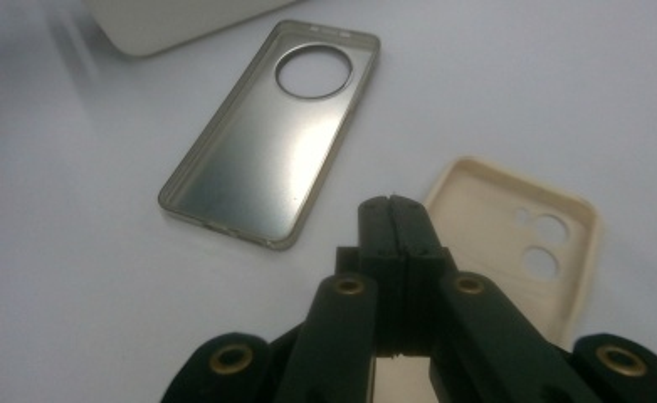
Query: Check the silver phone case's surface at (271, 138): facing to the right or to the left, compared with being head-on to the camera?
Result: left
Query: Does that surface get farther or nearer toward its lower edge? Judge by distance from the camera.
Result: nearer
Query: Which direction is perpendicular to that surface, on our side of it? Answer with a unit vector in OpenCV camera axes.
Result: (-0.08, -0.52, -0.85)
